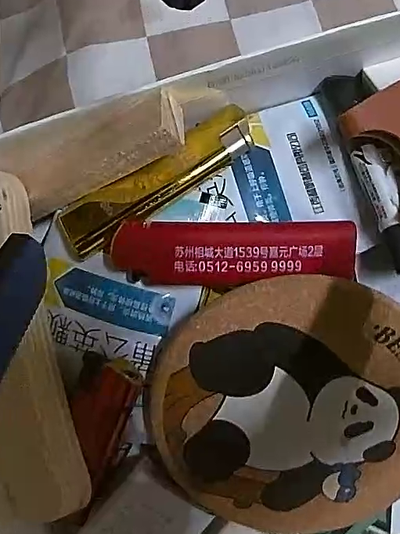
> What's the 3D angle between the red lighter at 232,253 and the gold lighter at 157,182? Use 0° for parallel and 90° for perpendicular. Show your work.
Ends: left 109,255; right 356,244
Axis, right to left (right, down, forward): (-1.00, 0.03, 0.09)
Other ends: right 251,123; left 62,239
Other axis, left to right: (0.84, -0.54, -0.01)
Result: 31 degrees
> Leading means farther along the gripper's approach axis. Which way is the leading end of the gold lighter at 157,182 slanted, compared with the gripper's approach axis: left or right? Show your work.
Ends: right 251,123; left 62,239
Axis, left to right (right, down, forward): (0.84, -0.54, -0.01)
Fingers: (0.05, -0.56, 0.83)
Result: Right
